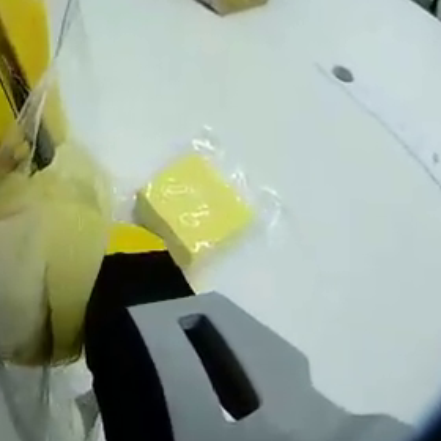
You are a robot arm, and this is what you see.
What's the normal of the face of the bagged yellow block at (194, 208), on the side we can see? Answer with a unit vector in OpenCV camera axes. [0.24, -0.46, -0.86]
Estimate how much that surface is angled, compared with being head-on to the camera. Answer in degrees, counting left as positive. -12
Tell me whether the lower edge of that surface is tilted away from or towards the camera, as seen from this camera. towards
